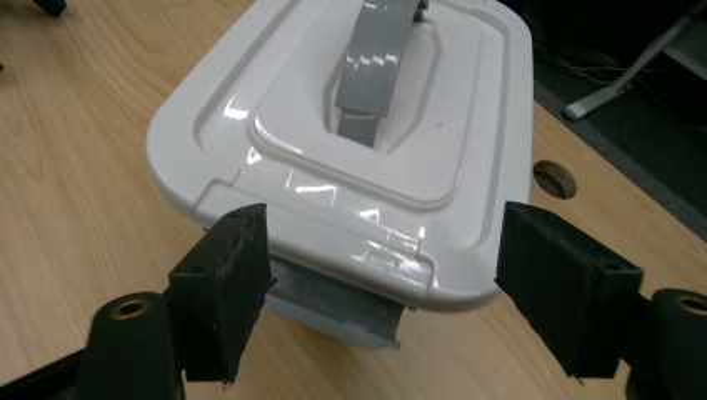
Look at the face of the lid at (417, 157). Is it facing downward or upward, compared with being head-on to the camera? up
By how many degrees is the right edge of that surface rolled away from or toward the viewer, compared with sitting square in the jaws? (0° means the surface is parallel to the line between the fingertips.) 12 degrees away
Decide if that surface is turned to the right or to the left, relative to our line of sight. right
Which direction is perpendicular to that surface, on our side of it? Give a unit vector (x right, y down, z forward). [0.22, -0.51, -0.83]
